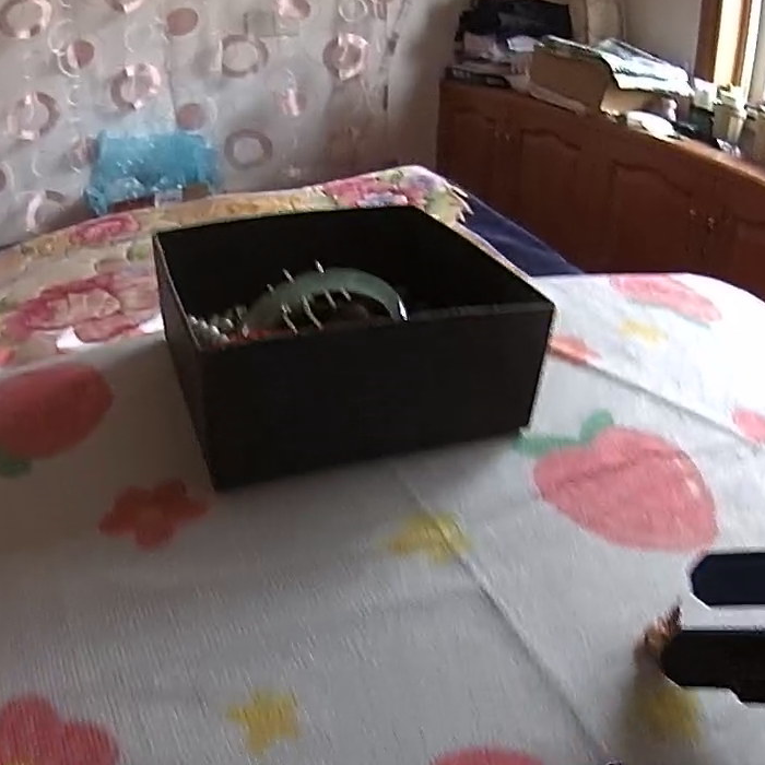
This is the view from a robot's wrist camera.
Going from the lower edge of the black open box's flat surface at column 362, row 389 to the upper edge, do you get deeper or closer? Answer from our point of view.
closer

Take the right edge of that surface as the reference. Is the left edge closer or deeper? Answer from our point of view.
closer

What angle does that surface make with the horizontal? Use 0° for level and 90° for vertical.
89°

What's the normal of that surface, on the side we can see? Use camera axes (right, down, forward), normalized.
(0.38, 0.50, -0.78)

